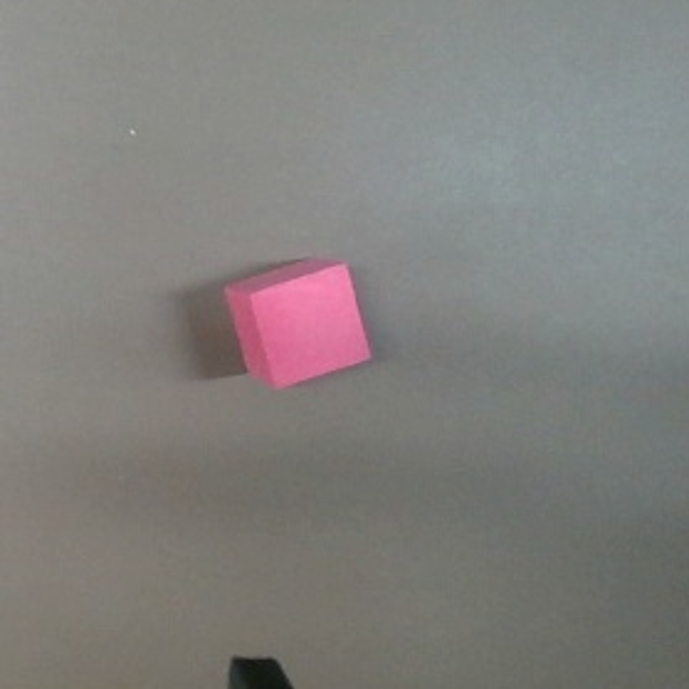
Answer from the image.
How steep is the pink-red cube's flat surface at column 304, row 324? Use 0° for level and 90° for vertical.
0°.
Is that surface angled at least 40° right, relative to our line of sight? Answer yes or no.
No.
